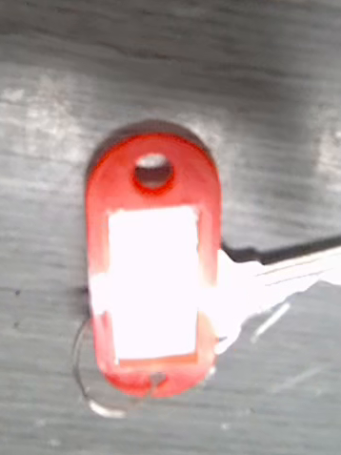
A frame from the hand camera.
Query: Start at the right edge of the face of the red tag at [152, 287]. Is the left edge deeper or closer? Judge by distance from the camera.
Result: closer
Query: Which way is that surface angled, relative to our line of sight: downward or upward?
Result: downward
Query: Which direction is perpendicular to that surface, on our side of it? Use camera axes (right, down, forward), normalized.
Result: (0.16, 0.56, -0.81)
